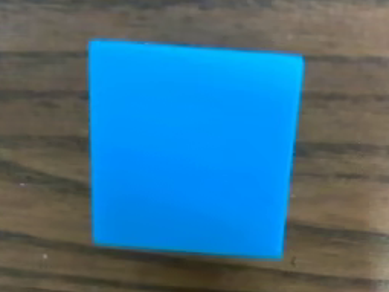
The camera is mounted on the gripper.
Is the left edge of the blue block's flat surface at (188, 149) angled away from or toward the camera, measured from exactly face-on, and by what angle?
away from the camera by 5°
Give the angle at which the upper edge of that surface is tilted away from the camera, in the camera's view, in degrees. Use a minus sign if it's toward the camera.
-6
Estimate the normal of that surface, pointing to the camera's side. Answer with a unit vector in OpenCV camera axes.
x=-0.08, y=0.10, z=-0.99
